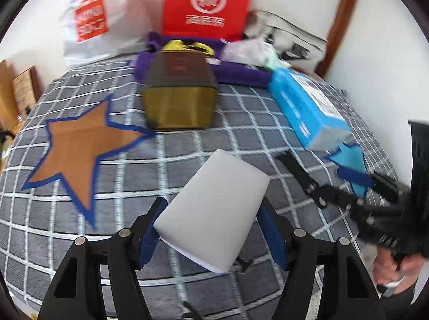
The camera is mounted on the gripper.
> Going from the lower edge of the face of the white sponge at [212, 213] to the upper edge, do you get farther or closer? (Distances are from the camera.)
farther
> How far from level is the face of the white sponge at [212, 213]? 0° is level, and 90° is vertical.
5°
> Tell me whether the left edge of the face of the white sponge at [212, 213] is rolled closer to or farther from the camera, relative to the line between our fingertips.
closer
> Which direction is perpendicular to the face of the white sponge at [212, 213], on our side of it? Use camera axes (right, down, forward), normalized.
x=0.19, y=-0.63, z=-0.75
